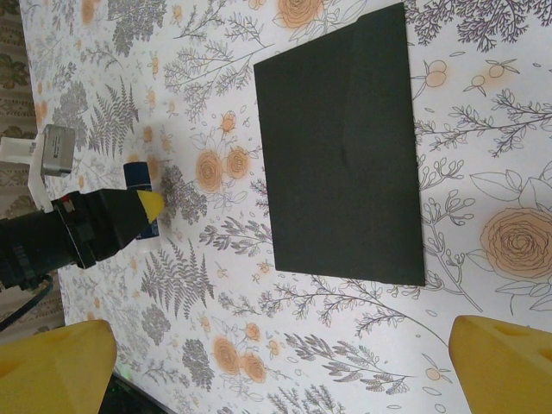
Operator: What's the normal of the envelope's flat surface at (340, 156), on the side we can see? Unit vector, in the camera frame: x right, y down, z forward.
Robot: (-0.64, 0.12, -0.76)
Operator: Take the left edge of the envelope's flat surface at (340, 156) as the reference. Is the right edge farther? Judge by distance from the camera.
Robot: No
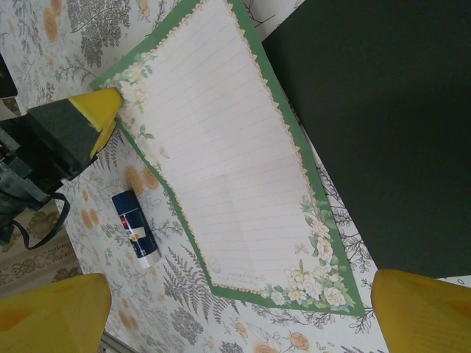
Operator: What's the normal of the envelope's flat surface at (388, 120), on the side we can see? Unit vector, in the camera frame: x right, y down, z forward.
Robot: (-0.64, 0.29, -0.71)
